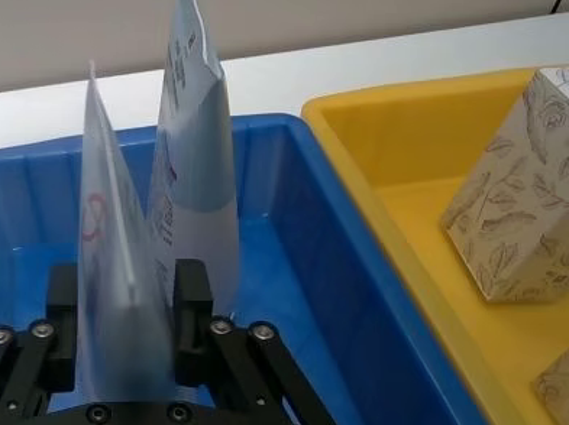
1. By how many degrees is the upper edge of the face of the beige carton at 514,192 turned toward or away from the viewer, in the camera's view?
Away from the viewer by 3 deg
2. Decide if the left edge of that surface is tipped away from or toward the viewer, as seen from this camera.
Away from the viewer
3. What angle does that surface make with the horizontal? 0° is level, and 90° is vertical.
85 deg
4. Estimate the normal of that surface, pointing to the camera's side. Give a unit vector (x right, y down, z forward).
[-0.94, -0.02, -0.33]
